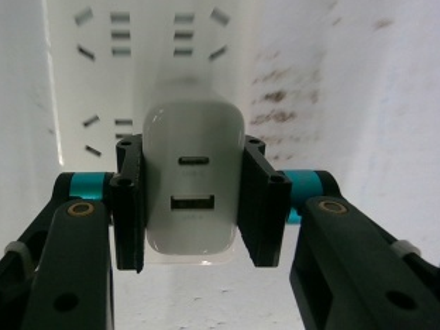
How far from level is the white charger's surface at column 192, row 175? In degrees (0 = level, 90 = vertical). 5°.
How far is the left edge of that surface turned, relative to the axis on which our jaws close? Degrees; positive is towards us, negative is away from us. -1
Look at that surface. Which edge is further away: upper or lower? Lower.
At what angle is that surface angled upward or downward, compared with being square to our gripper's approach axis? 2° up.
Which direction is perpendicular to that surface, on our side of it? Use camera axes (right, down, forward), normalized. x=0.17, y=0.28, z=-0.94
